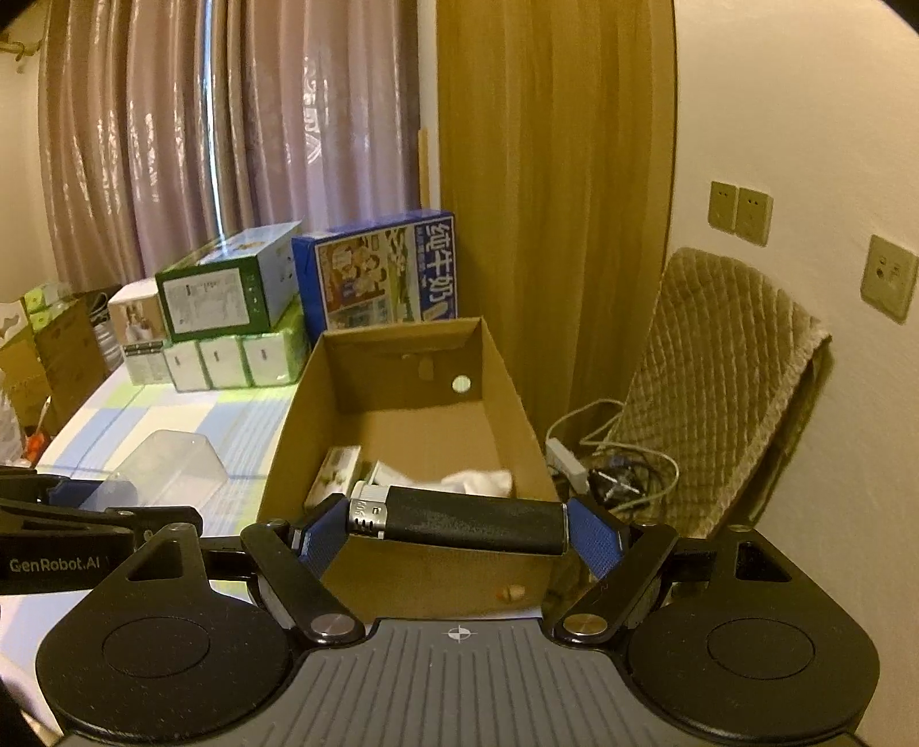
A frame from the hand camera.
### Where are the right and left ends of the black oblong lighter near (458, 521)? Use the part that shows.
(568, 530) and (349, 507)

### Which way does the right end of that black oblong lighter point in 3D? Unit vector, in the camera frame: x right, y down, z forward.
[0.99, 0.11, -0.02]

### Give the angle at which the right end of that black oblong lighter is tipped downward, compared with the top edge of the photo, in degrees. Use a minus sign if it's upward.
6

